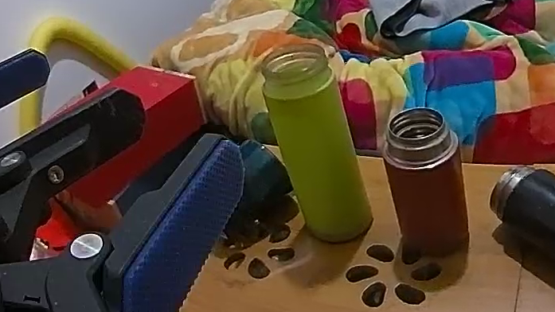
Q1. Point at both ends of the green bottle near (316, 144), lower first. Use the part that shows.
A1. (346, 240) and (290, 45)

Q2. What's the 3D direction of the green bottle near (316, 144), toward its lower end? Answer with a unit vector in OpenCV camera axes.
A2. x=0.26, y=0.80, z=0.53

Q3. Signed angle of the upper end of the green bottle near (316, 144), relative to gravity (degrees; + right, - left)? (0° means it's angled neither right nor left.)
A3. 0

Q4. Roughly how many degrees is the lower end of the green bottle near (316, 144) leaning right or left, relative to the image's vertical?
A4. 16° right

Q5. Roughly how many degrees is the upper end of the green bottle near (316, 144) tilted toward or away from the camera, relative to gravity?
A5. 3° away

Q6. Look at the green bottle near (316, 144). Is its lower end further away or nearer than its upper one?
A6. further away

